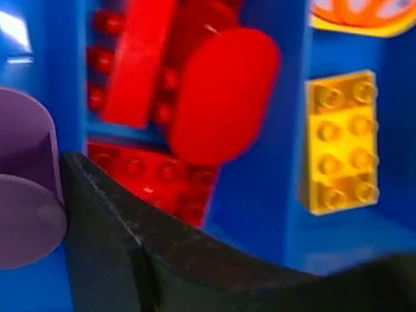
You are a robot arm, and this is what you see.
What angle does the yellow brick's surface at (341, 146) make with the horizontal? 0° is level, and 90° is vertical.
4°
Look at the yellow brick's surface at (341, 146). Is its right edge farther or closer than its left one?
Farther
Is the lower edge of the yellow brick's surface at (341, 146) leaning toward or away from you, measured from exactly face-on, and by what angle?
16° away
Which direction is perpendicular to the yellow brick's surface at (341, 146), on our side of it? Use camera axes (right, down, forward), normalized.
x=0.46, y=0.23, z=-0.86
